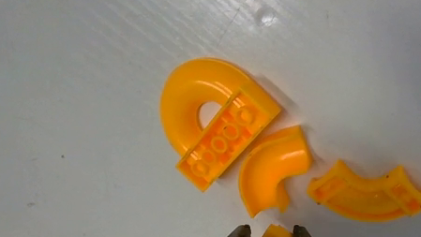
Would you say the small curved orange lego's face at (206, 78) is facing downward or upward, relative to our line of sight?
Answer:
downward
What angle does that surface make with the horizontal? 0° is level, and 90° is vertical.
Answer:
11°
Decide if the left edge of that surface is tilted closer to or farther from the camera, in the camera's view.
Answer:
farther from the camera
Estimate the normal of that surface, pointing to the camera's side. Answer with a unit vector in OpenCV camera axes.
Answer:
[-0.53, 0.24, -0.82]
